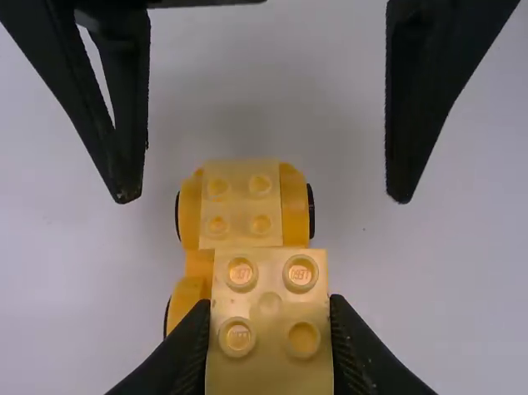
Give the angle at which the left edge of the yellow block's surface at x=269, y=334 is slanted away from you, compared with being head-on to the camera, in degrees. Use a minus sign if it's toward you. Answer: 2
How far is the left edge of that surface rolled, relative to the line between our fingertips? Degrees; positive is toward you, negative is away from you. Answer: -2
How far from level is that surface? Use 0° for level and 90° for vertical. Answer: 1°
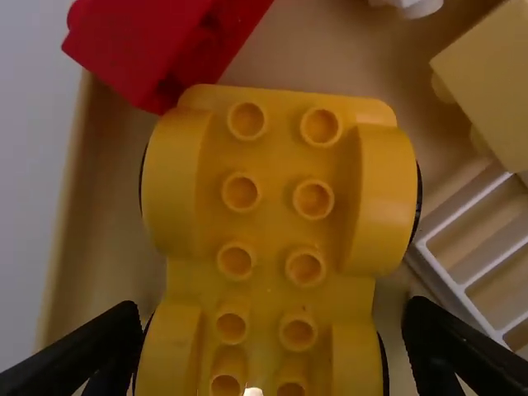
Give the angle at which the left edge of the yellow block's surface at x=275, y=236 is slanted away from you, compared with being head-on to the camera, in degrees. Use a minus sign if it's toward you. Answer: 5
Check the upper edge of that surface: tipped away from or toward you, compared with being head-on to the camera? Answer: toward
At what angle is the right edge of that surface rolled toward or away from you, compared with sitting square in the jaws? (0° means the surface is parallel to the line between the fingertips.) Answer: toward by 5°
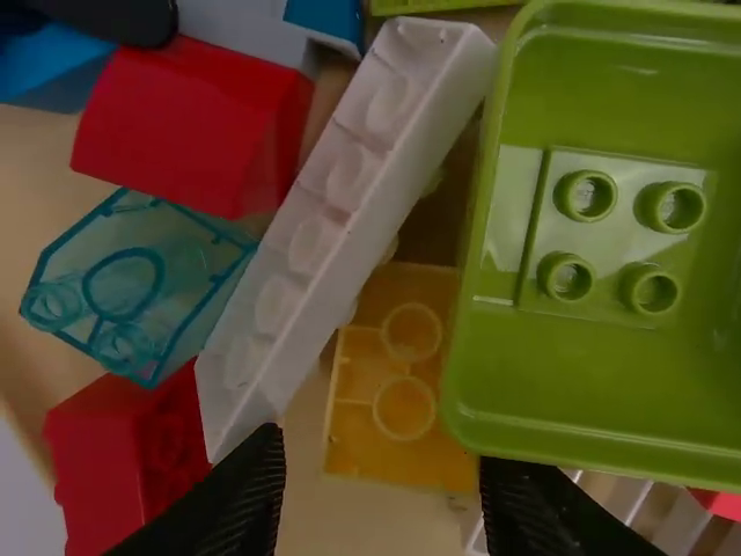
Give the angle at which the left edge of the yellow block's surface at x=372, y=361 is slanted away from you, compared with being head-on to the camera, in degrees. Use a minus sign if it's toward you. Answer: 5
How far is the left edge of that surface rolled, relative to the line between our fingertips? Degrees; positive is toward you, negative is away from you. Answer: -4
